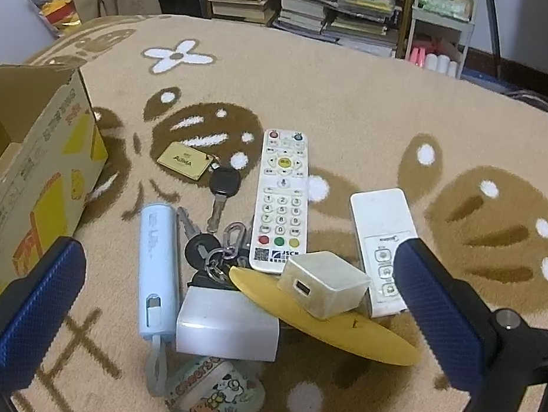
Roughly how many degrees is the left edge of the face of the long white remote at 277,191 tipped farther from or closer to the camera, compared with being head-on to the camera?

6 degrees closer

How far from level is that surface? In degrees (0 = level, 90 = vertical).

4 degrees

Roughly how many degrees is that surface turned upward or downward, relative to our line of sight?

36 degrees up

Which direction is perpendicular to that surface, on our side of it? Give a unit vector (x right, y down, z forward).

x=0.08, y=-0.56, z=-0.83

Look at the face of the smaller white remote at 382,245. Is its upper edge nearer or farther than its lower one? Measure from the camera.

Farther

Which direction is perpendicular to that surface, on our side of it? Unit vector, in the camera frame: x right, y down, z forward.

x=-0.05, y=-0.59, z=-0.81

